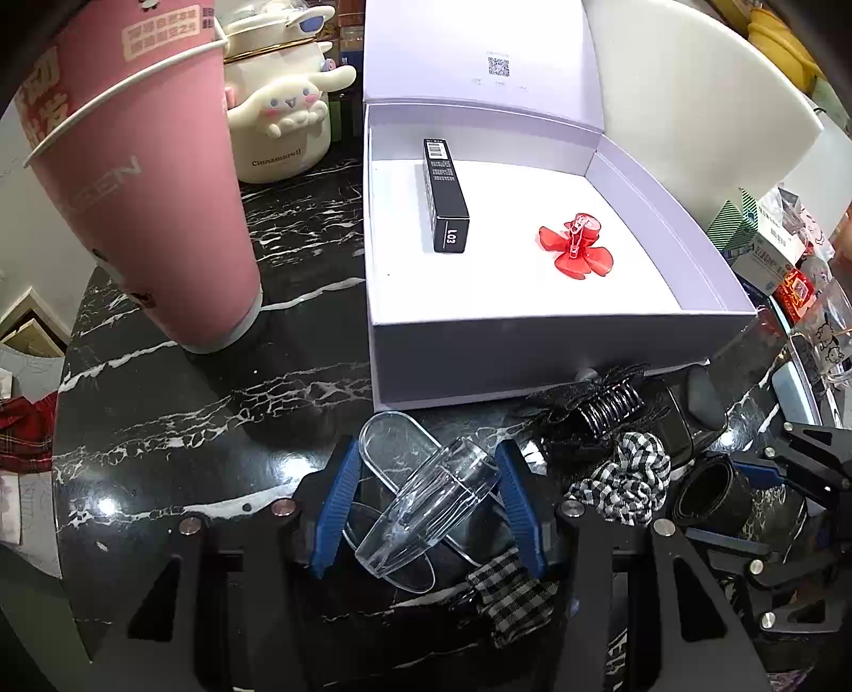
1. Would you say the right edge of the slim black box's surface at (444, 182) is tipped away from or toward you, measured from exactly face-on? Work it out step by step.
Normal (right, down, forward): (0.08, -0.52, -0.85)
Result: away from me
